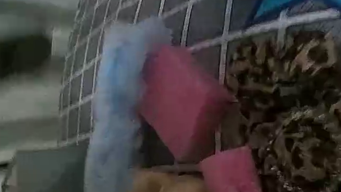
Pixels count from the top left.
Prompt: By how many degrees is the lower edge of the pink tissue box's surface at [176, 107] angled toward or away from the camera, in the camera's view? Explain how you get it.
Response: Normal (right, down, forward): [-0.77, -0.07, -0.63]
Result: 3° toward

